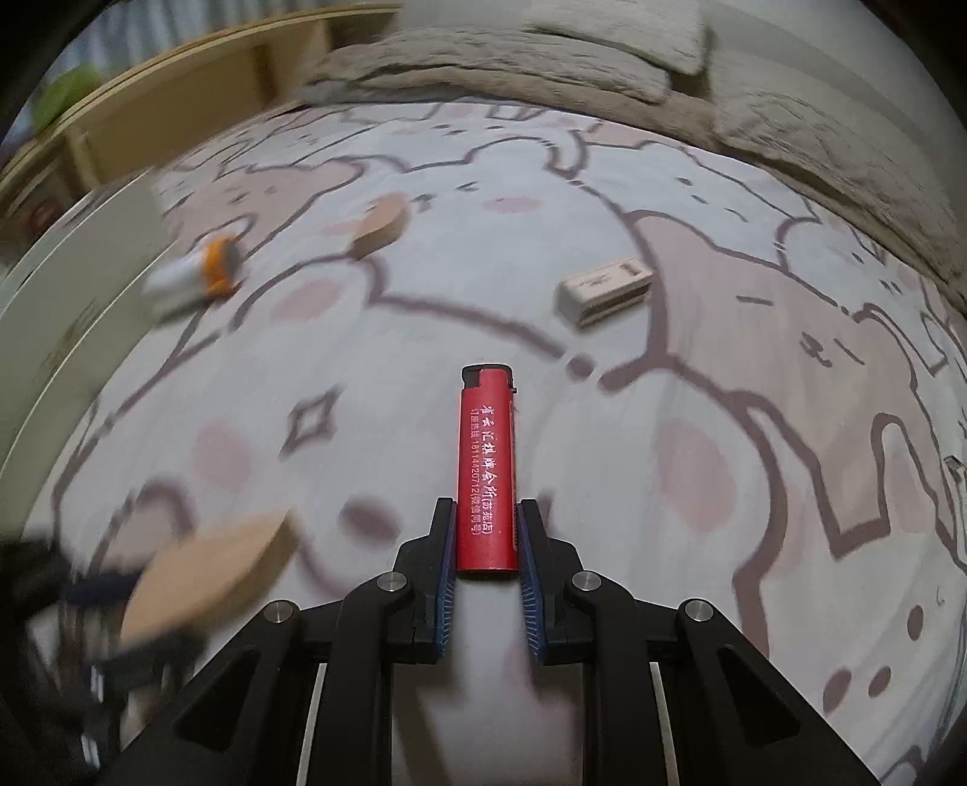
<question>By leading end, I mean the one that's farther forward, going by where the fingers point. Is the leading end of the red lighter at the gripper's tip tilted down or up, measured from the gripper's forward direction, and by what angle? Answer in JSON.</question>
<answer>{"direction": "up", "degrees": 41}</answer>
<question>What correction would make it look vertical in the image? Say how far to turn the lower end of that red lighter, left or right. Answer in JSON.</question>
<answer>{"turn": "left", "degrees": 1}</answer>
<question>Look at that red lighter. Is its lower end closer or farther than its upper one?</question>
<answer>closer</answer>
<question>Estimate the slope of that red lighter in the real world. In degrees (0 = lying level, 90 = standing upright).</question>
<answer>0°</answer>
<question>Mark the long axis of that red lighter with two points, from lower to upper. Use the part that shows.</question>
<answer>486,570 and 484,364</answer>
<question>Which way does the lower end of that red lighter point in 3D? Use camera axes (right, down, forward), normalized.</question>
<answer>x=0.00, y=0.79, z=-0.61</answer>
